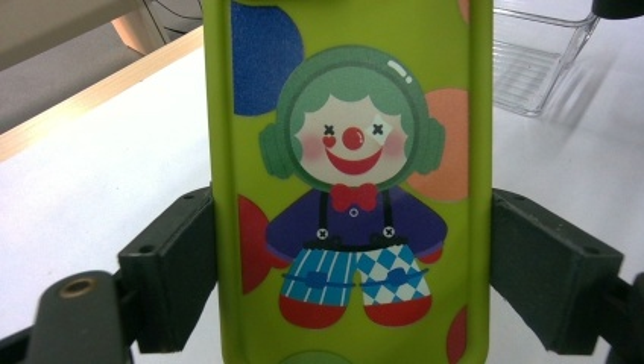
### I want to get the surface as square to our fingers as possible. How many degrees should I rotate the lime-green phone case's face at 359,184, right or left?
turn it 1 deg left

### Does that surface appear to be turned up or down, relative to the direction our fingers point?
up

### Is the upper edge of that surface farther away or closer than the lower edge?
closer

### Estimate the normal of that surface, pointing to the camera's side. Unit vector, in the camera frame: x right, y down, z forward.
(0.02, 0.13, -0.99)

